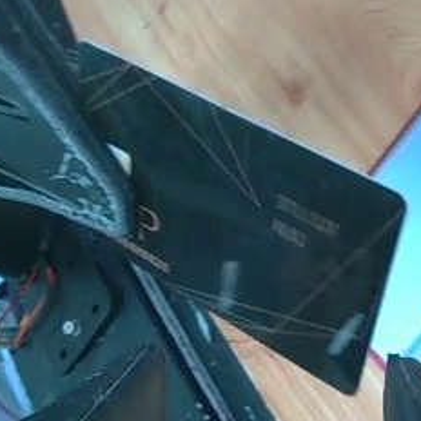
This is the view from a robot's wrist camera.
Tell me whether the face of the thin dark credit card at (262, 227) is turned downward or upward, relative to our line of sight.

downward

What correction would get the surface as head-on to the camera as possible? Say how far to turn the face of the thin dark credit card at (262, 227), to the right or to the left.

turn it to the right by 42°

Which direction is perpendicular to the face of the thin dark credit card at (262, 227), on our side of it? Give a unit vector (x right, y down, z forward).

[-0.66, 0.36, -0.65]

